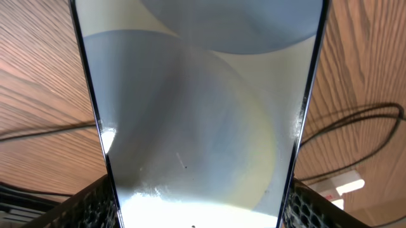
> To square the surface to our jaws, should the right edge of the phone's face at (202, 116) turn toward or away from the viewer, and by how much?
Turn it 2° away from the viewer.
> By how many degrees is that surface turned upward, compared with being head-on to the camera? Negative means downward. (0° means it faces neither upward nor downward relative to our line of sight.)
-23
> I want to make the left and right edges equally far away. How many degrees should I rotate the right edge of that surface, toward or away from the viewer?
Turn it 3° away from the viewer.
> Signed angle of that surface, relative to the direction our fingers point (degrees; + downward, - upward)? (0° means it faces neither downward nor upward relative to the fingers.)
-3
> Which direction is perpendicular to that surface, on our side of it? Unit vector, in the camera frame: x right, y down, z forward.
(-0.04, 0.38, -0.92)
